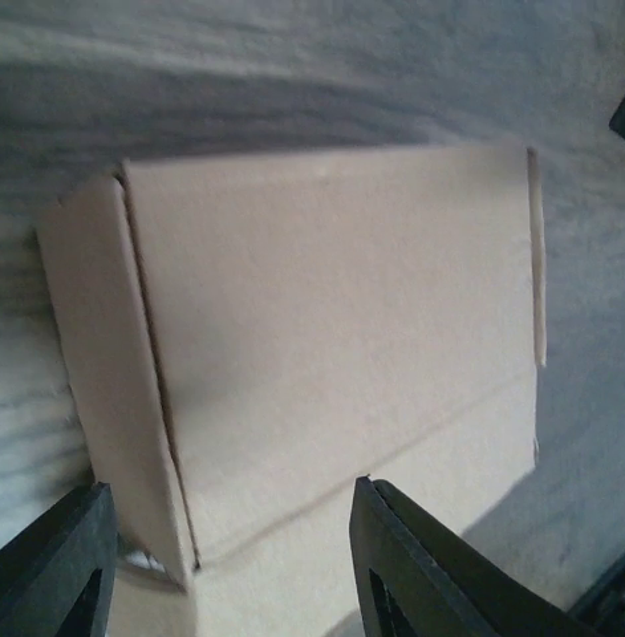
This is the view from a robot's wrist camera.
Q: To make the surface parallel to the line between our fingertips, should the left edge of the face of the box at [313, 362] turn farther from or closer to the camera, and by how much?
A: Turn it farther from the camera by 36°.
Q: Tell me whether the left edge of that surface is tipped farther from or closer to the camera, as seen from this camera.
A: Closer.
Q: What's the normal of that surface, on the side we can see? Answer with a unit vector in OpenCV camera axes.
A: [0.70, 0.05, -0.71]
